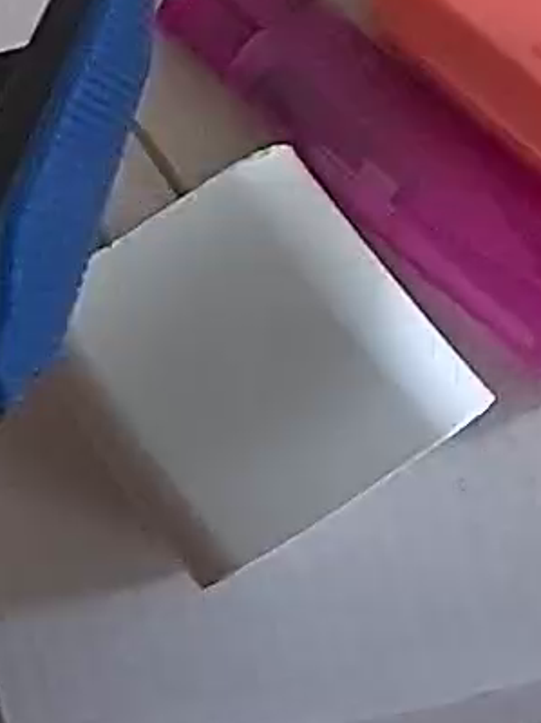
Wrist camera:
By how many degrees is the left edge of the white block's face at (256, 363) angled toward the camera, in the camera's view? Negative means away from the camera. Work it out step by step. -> Normal (right, down, forward): x=-0.11, y=-0.03, z=-0.99
Result: -7
